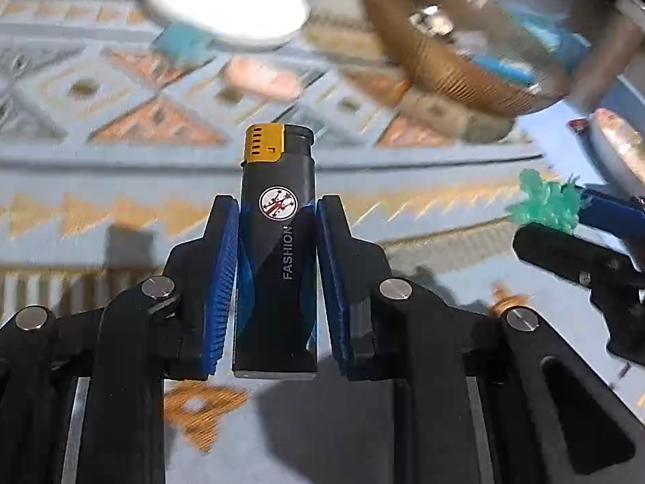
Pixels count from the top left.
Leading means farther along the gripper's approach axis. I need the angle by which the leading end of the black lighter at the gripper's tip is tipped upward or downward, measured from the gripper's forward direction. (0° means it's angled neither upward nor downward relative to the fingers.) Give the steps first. Ends: upper [283, 123]; lower [270, 378]
Axis, lower to upper (right, down, forward): [0.00, -0.96, 0.30]
Fingers: [-0.11, -0.57, 0.82]
Result: up by 38 degrees
